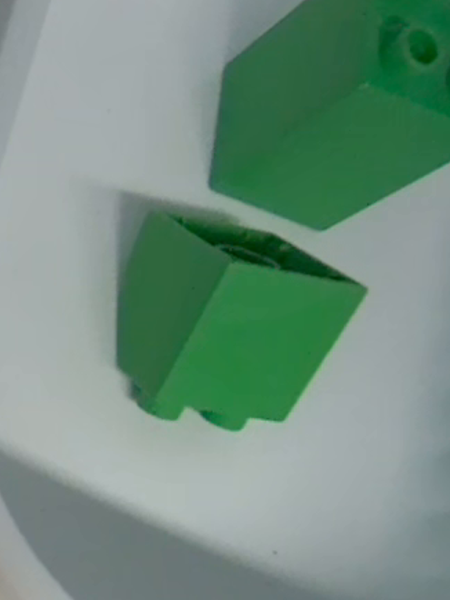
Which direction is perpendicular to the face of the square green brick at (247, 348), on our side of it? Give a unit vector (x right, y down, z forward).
(0.47, 0.42, -0.78)
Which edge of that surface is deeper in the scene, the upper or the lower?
Lower
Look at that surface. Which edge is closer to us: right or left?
Left
